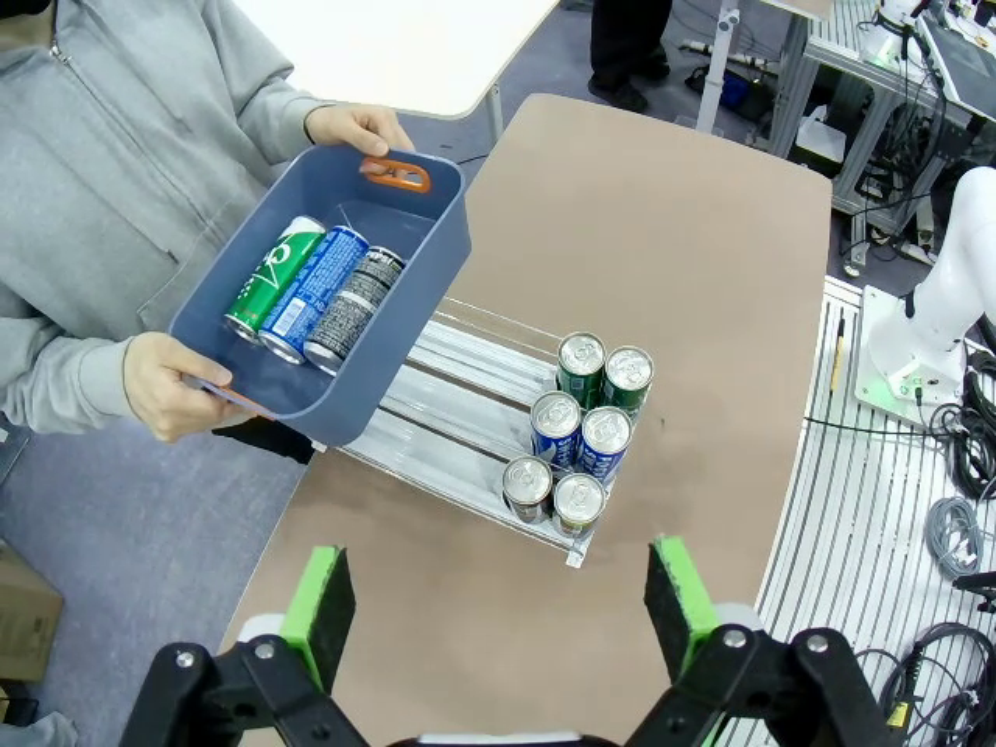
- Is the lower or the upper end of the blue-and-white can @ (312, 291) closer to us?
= lower
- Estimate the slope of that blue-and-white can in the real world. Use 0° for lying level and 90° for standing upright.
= 1°
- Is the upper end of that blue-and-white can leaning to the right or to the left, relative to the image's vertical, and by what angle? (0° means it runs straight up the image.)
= right by 34°
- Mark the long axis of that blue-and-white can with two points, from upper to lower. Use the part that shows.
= (354, 231) and (272, 352)
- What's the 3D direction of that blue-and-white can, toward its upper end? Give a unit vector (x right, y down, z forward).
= (0.44, -0.83, 0.34)
